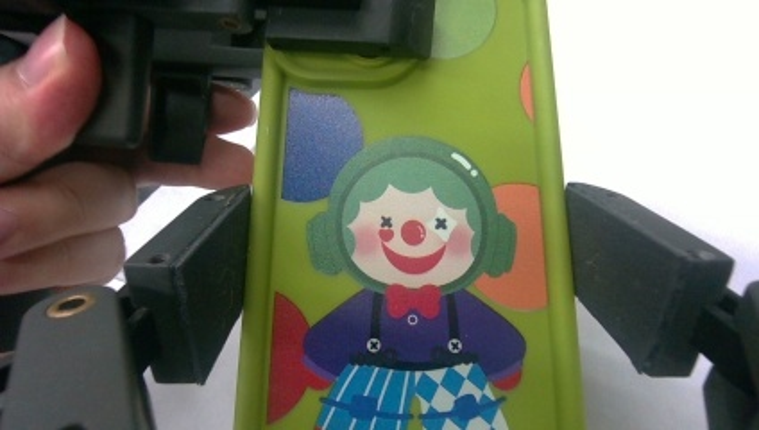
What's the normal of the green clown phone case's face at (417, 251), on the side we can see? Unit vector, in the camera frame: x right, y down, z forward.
(-0.01, -0.25, -0.97)

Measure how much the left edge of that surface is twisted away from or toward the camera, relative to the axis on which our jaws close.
1 degree away

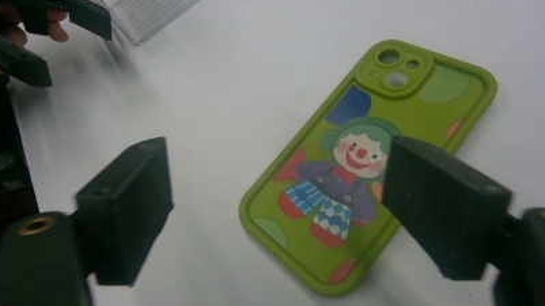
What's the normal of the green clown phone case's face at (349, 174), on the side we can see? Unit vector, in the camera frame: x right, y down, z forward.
(-0.26, -0.44, -0.86)

